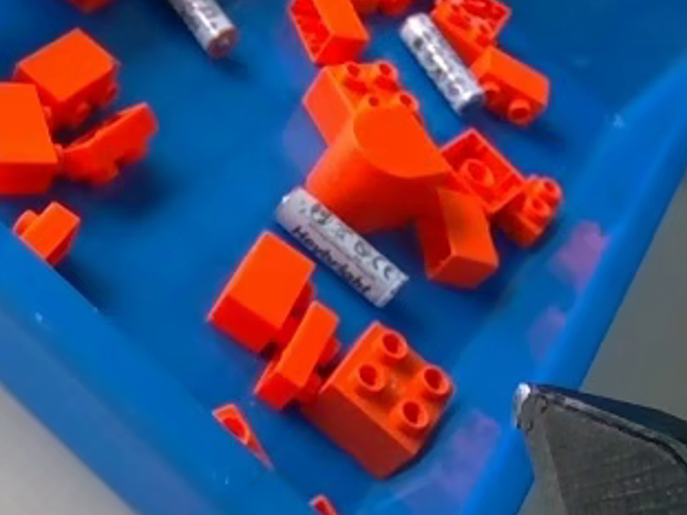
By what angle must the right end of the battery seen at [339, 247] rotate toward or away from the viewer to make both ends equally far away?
turn it toward the viewer by 2 deg
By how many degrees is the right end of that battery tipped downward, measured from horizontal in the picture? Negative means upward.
39
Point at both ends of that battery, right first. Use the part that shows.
[396, 294] and [282, 200]
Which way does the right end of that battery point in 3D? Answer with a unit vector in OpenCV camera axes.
x=0.76, y=0.64, z=0.04
